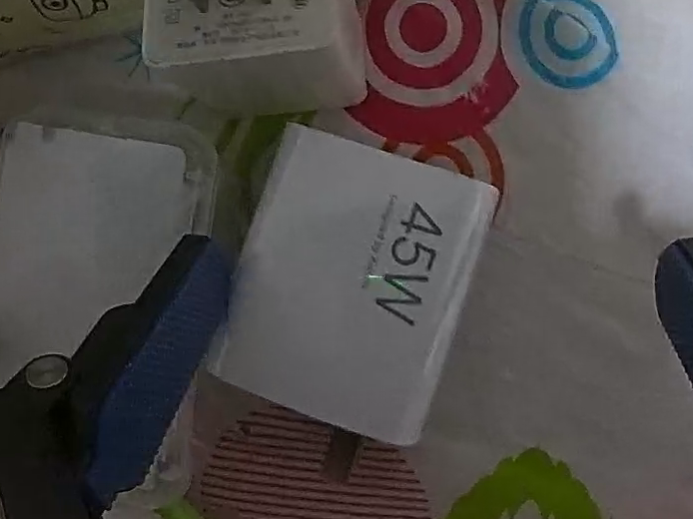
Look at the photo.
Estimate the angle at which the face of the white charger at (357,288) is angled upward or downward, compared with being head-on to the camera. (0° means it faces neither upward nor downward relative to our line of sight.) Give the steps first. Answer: Normal (right, down, forward): (-0.14, 0.01, -0.99)
Result: 3° down.
